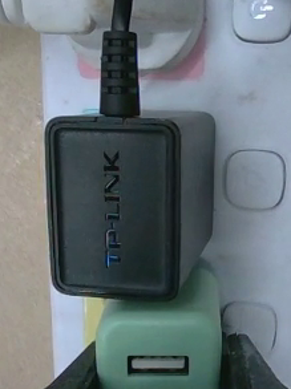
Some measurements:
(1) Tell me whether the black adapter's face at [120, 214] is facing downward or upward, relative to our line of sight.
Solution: down
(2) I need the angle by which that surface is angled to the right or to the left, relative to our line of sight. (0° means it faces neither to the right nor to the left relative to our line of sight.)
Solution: 15° left
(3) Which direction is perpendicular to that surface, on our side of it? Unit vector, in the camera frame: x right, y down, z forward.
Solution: (-0.21, 0.15, -0.97)
